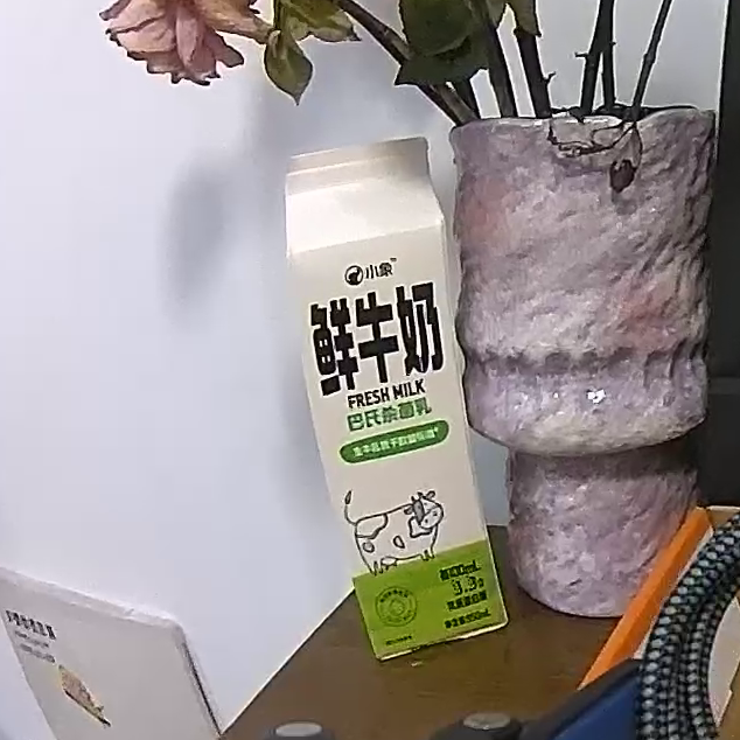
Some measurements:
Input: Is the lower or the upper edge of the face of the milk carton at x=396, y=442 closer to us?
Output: upper
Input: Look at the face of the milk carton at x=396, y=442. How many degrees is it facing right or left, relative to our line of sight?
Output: right by 6°
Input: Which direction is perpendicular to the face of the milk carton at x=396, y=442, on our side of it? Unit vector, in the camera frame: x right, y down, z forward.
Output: [0.06, 0.23, -0.97]
